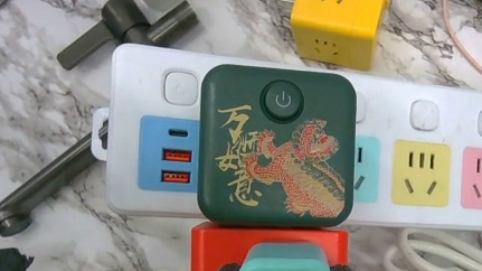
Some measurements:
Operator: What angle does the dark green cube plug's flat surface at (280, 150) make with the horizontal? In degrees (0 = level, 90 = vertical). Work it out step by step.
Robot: Normal (right, down, forward): (-0.04, -0.19, -0.98)
Up: (-0.24, -0.24, -0.94)
Result: 12 degrees
